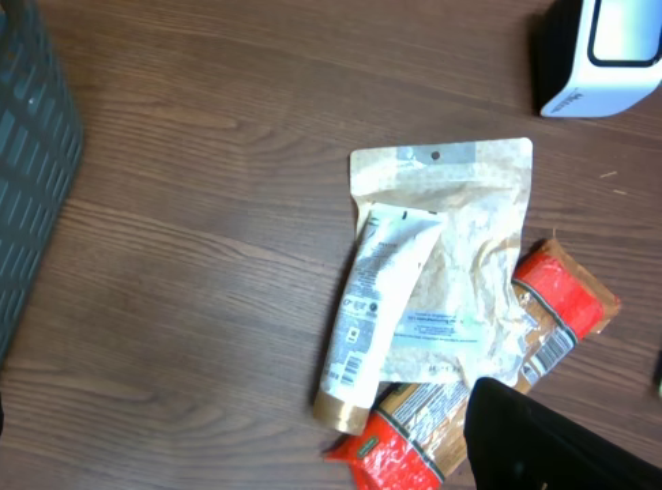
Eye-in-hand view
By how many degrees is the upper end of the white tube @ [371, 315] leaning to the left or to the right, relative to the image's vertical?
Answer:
To the right by 18°
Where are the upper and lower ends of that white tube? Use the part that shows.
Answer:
[406, 205] and [334, 428]
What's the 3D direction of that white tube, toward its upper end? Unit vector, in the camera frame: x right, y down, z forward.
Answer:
[0.31, -0.92, 0.23]
